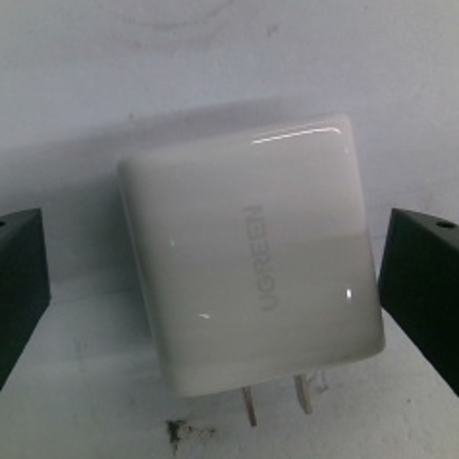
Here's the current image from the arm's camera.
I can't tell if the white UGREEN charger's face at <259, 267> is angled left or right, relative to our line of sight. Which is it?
Right.
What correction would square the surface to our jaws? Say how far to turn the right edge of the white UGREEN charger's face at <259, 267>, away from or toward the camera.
Turn it 1 degree toward the camera.
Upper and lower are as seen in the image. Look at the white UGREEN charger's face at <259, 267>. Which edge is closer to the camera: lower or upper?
Upper.
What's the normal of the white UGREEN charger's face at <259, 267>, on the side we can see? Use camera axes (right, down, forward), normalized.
[0.15, 0.10, -0.98]
